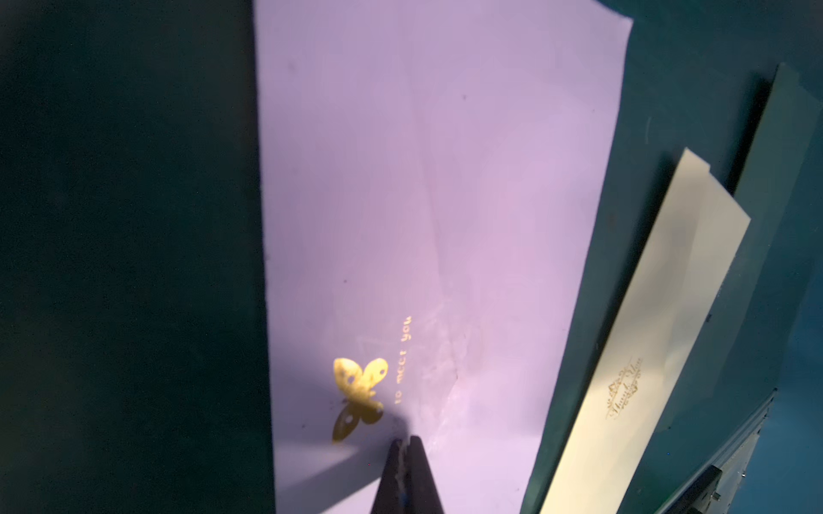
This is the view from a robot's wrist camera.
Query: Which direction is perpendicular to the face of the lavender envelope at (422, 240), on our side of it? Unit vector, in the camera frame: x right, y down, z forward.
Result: x=0.46, y=0.22, z=-0.86
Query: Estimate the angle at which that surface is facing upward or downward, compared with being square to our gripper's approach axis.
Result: upward by 9 deg
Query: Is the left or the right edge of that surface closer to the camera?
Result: the left edge
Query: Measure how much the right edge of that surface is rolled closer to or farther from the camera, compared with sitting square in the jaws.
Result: farther from the camera by 27 deg
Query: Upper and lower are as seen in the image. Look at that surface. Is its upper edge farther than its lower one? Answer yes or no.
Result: no
